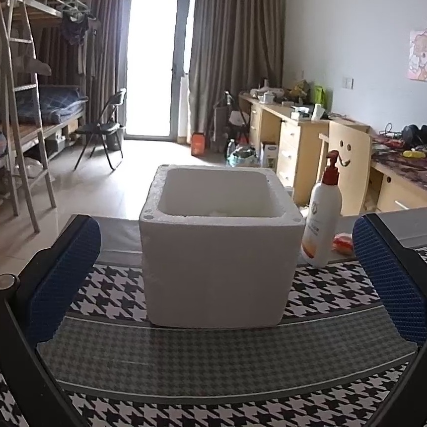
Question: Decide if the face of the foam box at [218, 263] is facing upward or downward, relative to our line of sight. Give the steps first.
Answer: Normal (right, down, forward): x=0.04, y=0.48, z=-0.88
Result: Down.

